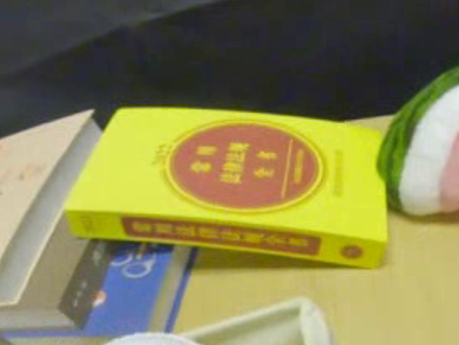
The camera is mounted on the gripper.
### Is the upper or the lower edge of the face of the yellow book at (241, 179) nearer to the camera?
the lower edge

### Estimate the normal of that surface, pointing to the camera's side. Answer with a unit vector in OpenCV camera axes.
x=0.00, y=-0.75, z=-0.66

